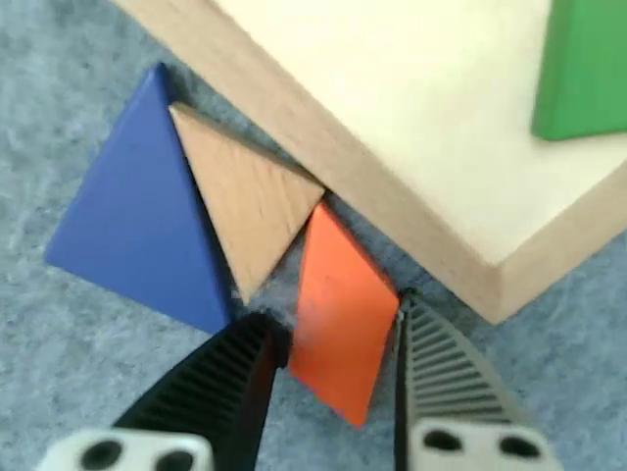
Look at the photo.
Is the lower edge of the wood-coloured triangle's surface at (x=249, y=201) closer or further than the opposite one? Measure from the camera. further
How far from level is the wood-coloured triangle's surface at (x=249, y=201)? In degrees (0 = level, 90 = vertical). 2 degrees
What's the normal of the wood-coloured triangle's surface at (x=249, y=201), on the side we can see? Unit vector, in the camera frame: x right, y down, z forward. (0.07, 0.52, -0.85)
